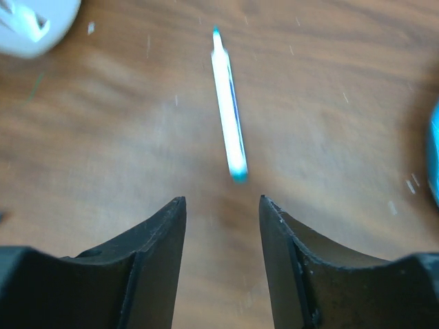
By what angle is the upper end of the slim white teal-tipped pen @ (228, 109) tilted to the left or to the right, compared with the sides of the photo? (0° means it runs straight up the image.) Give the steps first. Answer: Ends: upper (215, 27); lower (239, 182)
Result: Left by 9 degrees.
